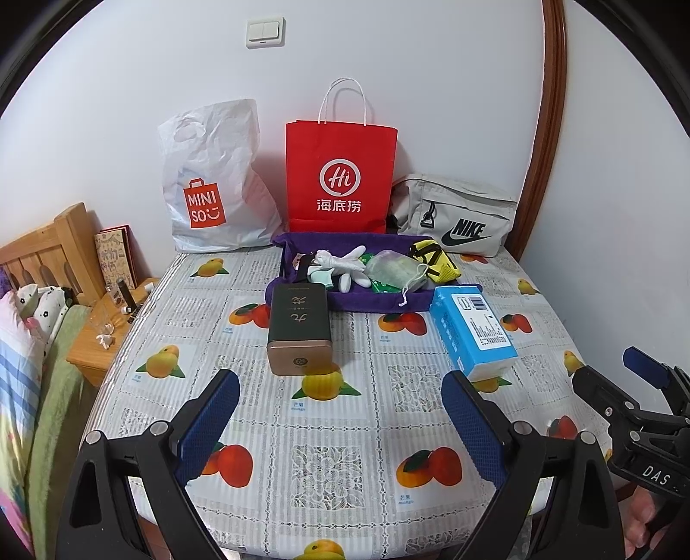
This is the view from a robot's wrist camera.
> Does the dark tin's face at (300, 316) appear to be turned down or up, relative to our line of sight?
up
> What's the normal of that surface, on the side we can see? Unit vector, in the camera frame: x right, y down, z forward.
x=0.07, y=-0.78, z=-0.62
